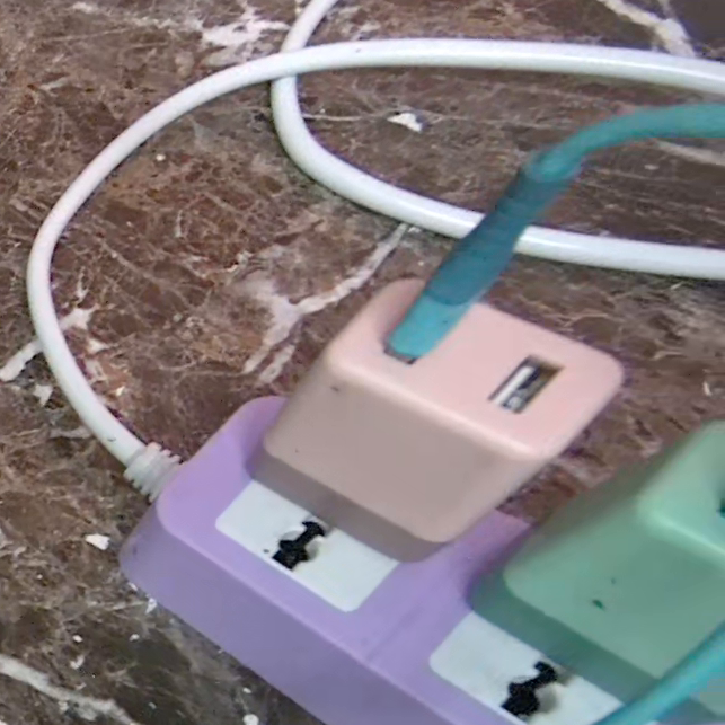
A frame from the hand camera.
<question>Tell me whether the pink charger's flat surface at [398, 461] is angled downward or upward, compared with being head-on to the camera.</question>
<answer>down</answer>
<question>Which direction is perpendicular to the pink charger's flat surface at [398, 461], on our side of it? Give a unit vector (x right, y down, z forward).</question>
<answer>x=-0.39, y=0.62, z=-0.68</answer>
